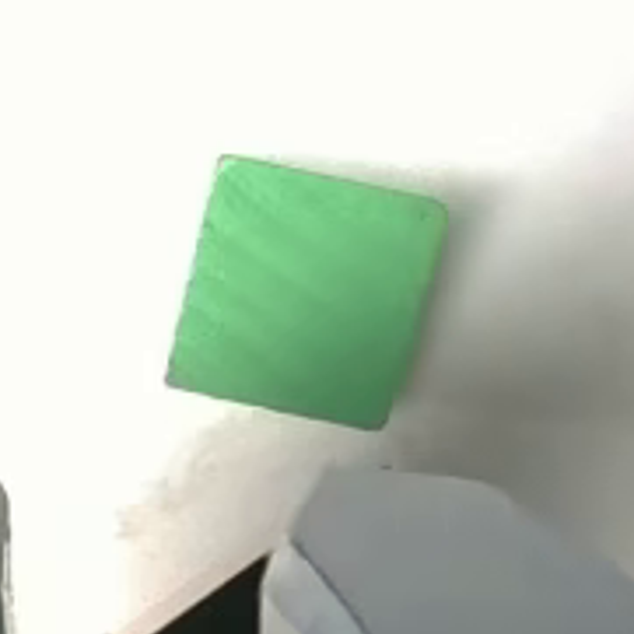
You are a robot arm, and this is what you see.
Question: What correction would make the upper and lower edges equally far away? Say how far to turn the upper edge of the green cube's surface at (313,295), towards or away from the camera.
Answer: Turn it 6 degrees away from the camera

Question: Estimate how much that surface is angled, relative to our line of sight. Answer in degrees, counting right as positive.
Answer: 2

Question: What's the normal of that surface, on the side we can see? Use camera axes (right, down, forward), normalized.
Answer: (0.04, 0.12, -0.99)

